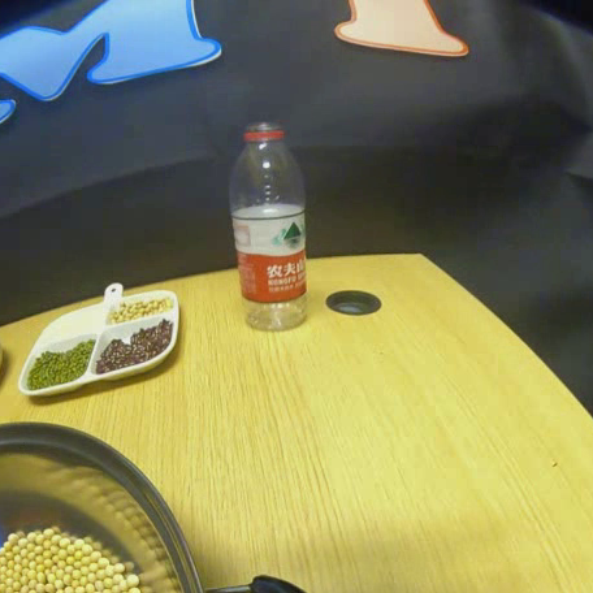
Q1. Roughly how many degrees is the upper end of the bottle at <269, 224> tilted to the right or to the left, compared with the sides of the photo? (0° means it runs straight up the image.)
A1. left by 6 deg

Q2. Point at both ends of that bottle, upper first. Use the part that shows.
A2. <257, 123> and <280, 329>

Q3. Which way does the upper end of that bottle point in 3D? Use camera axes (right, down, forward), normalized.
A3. [-0.07, -0.96, -0.27]

